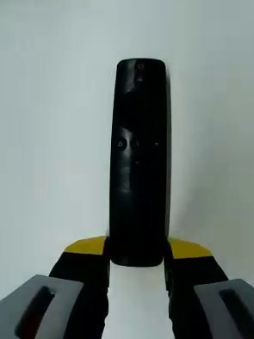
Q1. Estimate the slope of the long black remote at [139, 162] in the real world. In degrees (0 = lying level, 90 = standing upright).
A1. 3 degrees

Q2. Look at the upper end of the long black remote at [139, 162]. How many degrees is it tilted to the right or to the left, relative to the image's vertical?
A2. 3 degrees to the right

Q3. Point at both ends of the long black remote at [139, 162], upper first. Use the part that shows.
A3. [145, 58] and [133, 266]

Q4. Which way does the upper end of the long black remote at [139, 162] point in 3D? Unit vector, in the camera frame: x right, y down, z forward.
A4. (0.07, -1.00, 0.05)

